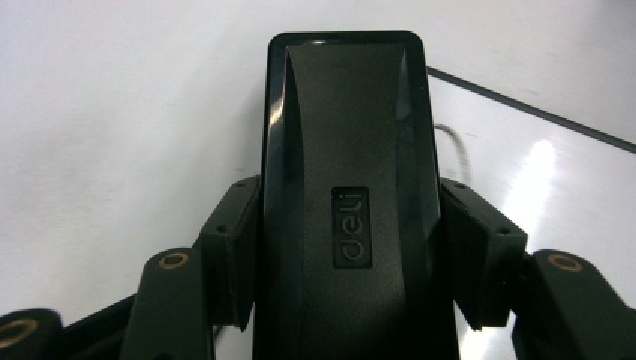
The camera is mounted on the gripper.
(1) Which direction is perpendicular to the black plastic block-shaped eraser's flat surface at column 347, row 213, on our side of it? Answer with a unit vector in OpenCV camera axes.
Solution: x=0.00, y=-0.27, z=-0.96
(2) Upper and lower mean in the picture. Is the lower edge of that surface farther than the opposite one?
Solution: No
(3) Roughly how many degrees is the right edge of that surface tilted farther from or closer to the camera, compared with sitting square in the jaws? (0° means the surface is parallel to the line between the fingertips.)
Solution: 0 degrees
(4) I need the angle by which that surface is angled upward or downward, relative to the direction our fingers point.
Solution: Up by 33 degrees
